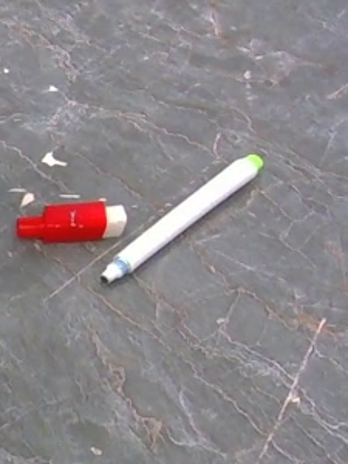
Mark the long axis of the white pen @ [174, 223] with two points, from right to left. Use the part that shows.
[259, 157] and [101, 281]
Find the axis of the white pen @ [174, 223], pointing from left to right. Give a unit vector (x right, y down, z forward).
x=0.58, y=-0.54, z=0.60
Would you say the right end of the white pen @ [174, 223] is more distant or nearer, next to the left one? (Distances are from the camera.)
more distant
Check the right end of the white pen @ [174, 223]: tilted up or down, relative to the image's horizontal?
up
